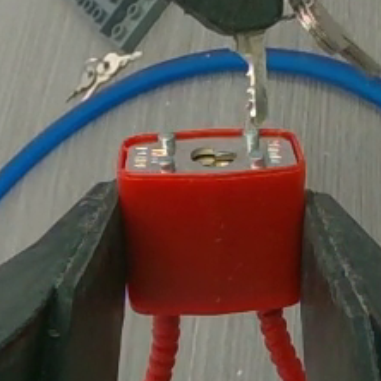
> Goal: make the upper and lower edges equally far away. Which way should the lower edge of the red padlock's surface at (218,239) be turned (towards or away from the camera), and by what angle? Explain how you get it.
Normal (right, down, forward): x=0.02, y=0.42, z=-0.91
Result: Turn it towards the camera by 29°.
